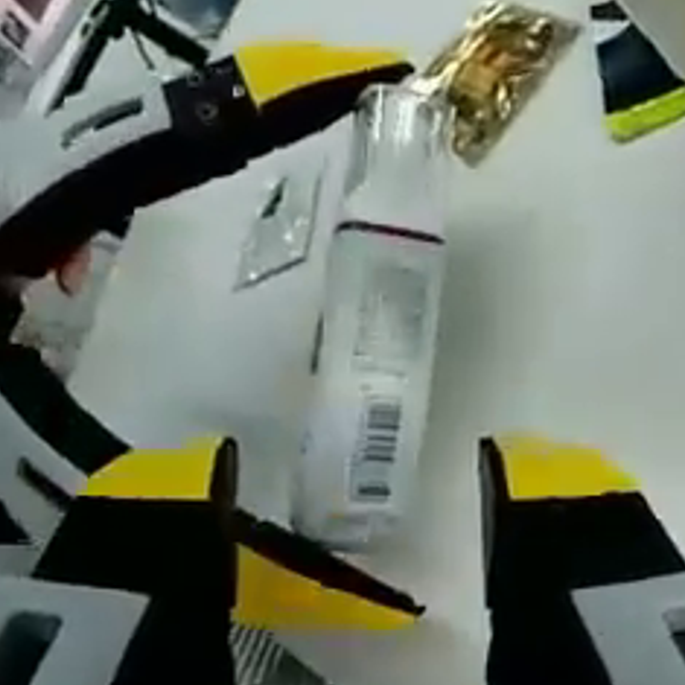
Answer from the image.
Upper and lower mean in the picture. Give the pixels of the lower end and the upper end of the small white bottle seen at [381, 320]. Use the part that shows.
[346, 547] and [412, 90]
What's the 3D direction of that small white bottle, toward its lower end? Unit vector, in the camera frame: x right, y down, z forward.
x=-0.15, y=0.99, z=-0.07
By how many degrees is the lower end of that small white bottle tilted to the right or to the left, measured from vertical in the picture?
to the left by 8 degrees
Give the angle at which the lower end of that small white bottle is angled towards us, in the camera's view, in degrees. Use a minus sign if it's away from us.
7
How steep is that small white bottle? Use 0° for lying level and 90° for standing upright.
9 degrees
